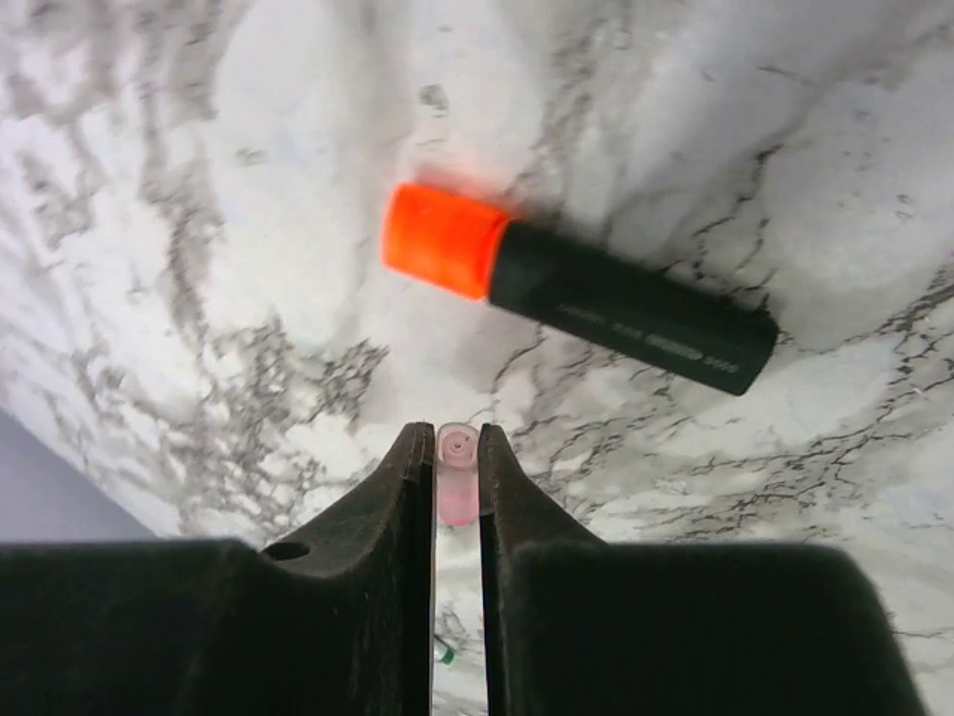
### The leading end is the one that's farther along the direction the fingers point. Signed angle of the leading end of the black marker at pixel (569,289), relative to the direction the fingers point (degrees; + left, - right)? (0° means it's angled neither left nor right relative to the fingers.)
65

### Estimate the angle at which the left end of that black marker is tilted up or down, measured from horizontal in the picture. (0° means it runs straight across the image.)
22° up

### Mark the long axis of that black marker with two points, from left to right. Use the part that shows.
(384,214) and (765,369)

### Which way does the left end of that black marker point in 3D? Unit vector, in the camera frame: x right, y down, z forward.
x=-0.90, y=-0.40, z=0.19

